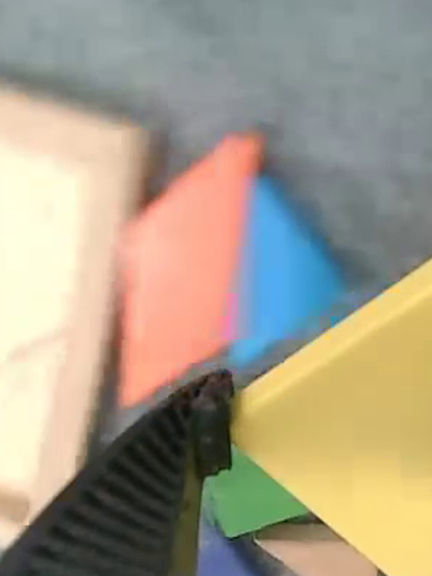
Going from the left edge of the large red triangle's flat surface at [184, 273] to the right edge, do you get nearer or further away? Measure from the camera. nearer
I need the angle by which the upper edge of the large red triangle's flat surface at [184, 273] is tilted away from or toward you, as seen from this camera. toward by 22 deg
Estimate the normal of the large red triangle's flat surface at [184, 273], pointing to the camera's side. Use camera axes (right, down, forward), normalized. x=-0.18, y=0.38, z=-0.91
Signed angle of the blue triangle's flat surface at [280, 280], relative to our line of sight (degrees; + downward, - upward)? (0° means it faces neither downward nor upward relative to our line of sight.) 20
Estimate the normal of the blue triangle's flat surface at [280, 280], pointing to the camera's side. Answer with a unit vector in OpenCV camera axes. x=-0.16, y=0.35, z=-0.92
